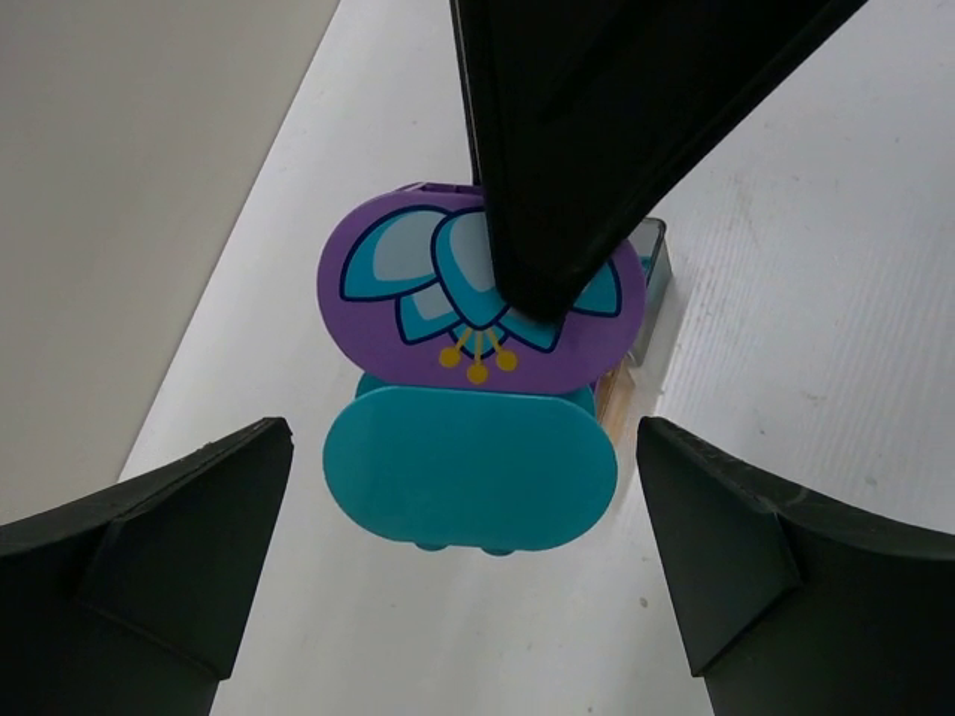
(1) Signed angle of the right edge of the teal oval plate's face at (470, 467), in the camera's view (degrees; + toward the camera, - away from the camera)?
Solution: 5
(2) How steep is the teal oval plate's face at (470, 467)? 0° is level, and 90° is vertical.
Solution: 41 degrees.
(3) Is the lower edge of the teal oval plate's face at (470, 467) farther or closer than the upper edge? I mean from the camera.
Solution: Farther.
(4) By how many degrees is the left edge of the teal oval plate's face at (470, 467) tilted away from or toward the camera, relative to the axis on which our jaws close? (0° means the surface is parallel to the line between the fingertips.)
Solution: 3 degrees away.
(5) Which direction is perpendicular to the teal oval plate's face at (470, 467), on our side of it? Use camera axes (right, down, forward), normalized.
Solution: [-0.06, 0.33, -0.94]
